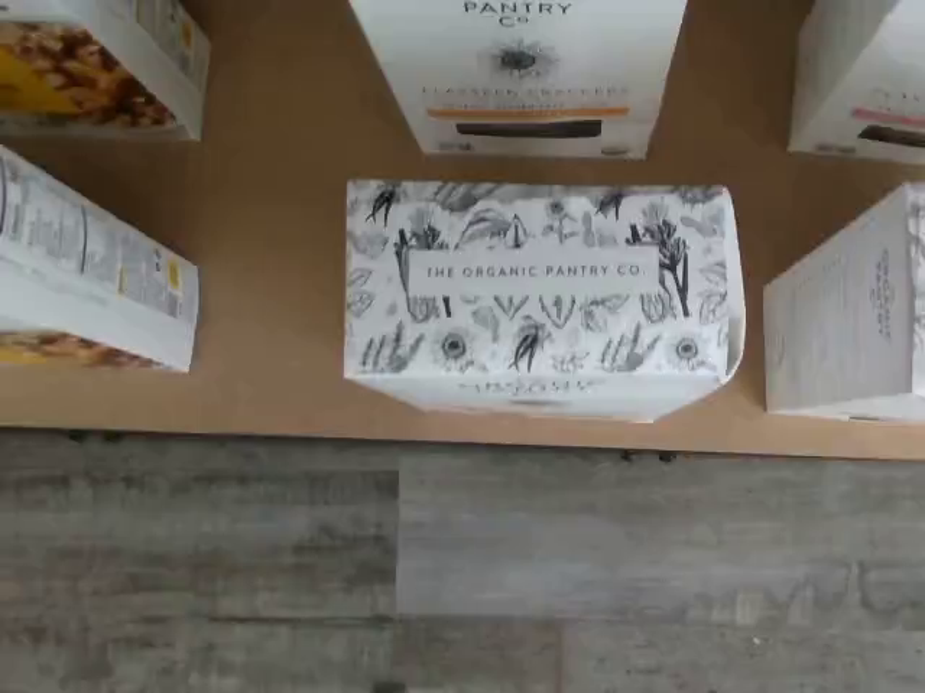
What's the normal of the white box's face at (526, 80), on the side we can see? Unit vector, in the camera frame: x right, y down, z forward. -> (-0.02, 0.99, -0.13)
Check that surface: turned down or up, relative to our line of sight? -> Down.
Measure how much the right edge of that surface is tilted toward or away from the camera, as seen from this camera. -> 0 degrees.
